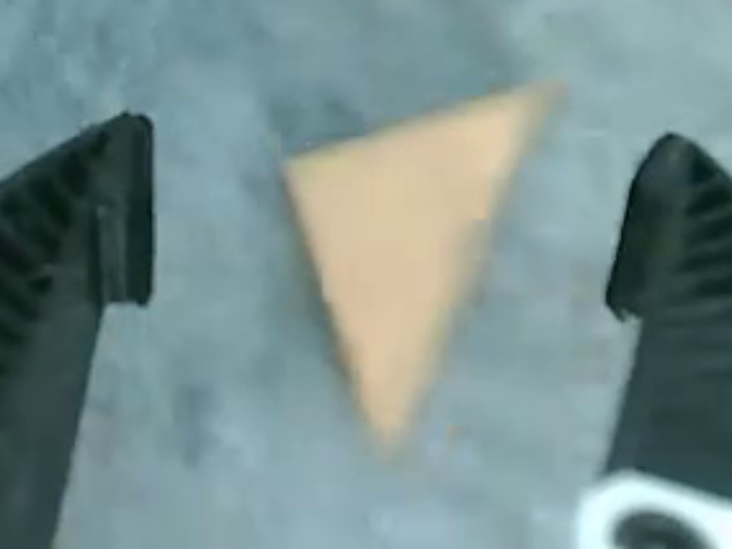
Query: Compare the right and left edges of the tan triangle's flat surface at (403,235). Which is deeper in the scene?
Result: The right edge.
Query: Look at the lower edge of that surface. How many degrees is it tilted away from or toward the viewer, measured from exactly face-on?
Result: Away from the viewer by 4°.
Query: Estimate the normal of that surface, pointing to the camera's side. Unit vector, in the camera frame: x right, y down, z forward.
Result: (0.11, 0.10, -0.99)
